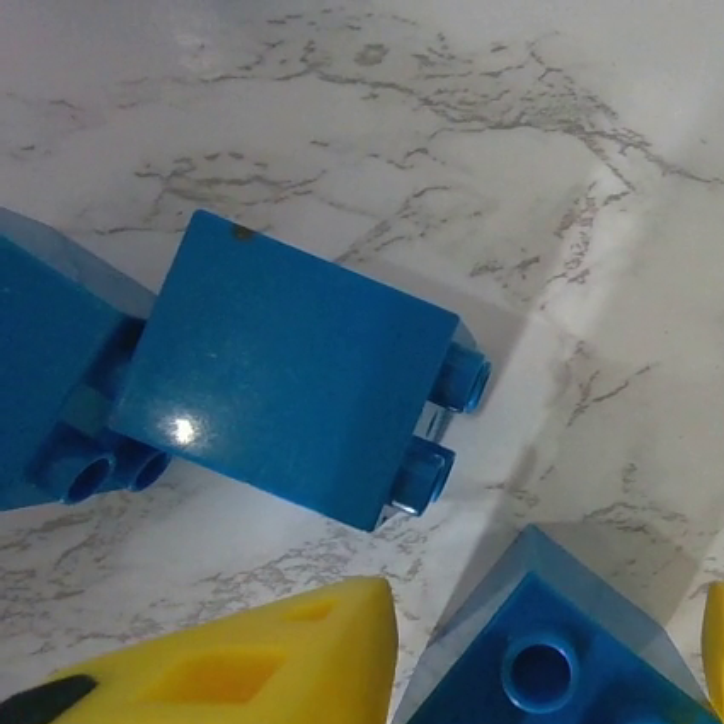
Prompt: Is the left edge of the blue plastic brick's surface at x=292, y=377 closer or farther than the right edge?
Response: Farther.

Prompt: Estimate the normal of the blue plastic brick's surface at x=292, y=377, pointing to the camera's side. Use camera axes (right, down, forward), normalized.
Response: x=-0.23, y=-0.08, z=-0.97

